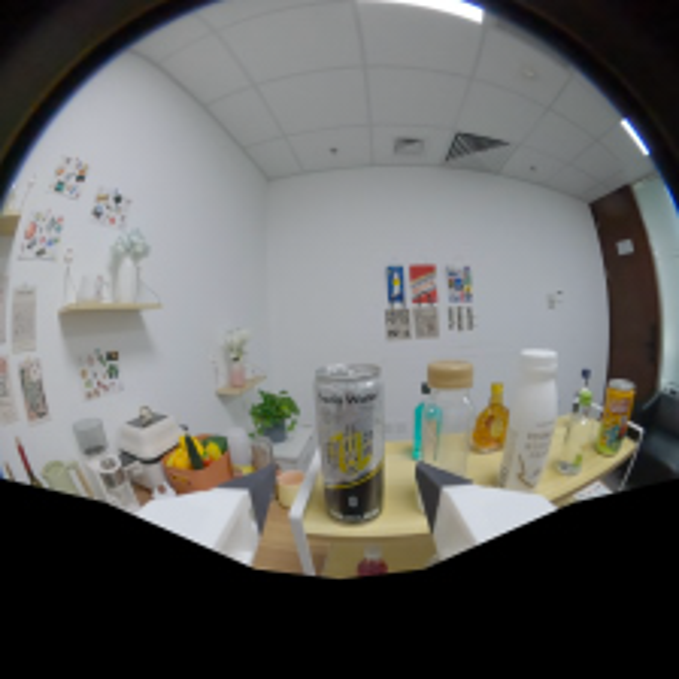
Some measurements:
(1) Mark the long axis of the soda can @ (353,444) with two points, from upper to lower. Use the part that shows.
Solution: (348,364) and (358,522)
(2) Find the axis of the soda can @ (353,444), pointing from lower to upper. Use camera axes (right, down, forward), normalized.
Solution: [-0.07, -1.00, -0.07]
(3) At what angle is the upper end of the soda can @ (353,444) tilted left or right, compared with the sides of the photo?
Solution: 3 degrees left
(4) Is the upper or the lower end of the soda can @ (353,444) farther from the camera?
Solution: Lower
